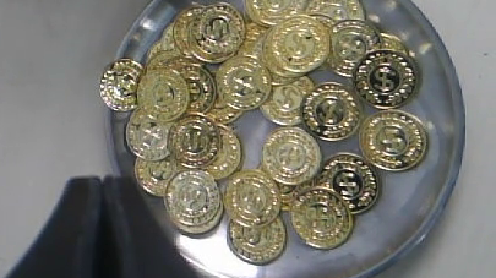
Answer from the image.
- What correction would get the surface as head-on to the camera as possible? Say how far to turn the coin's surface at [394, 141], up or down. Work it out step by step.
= Normal (right, down, forward): (-0.28, -0.04, -0.96)
Result: turn it down by 2°
